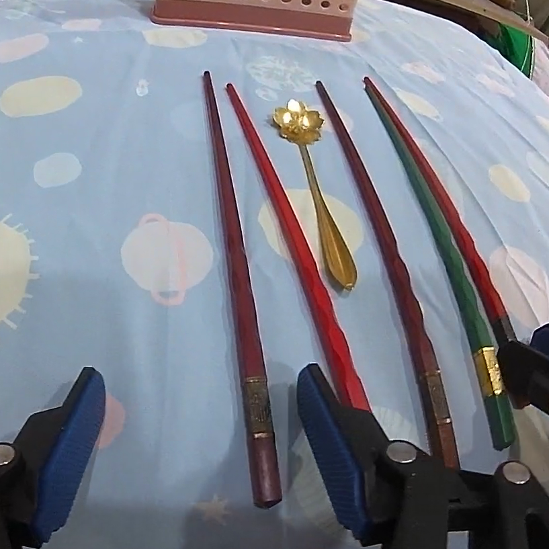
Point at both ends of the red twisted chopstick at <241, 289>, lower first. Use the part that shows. <268, 507> and <205, 71>
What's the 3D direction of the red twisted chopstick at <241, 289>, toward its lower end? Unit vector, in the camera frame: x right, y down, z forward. x=0.17, y=0.81, z=-0.56
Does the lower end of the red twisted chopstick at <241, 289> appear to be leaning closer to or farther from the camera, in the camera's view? Closer.
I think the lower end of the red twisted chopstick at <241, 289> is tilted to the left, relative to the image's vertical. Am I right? No.
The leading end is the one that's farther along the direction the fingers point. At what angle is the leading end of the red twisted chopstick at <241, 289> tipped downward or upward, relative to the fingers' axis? Up by 38°.
